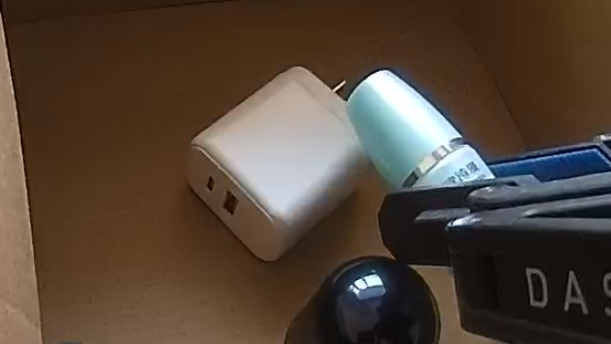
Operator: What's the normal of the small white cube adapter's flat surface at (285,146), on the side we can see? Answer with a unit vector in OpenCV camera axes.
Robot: [0.28, -0.50, -0.82]
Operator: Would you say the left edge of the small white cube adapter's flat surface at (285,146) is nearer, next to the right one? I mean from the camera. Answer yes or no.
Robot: yes
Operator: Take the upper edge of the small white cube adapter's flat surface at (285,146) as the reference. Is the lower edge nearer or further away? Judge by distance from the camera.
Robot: nearer
